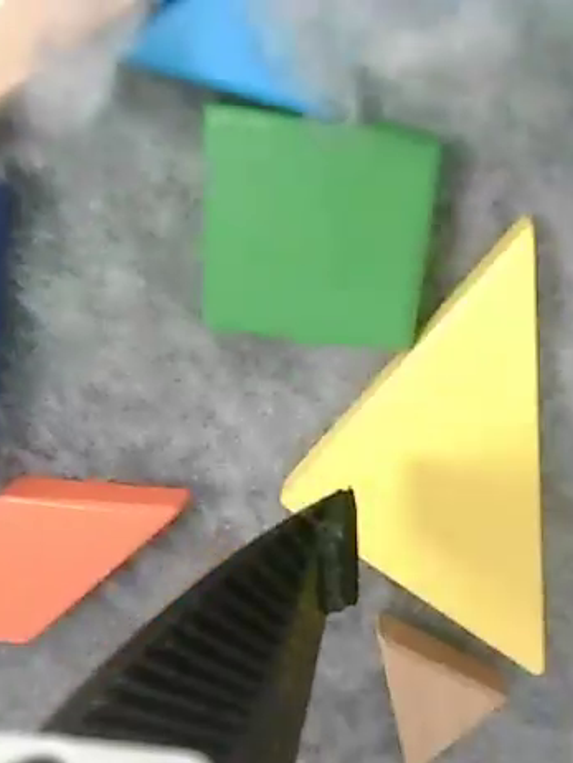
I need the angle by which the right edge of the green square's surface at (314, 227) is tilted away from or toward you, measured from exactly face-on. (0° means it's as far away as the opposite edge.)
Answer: 4 degrees toward me.
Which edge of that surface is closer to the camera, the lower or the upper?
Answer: The upper edge.
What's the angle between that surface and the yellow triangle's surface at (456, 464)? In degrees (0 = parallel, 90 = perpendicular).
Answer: 2 degrees.
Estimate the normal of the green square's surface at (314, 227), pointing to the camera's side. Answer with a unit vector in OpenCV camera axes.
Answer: [-0.09, 0.41, -0.91]
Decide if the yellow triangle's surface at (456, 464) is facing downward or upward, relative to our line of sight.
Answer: Downward.
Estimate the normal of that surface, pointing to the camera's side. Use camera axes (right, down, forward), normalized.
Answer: [-0.12, 0.40, -0.91]
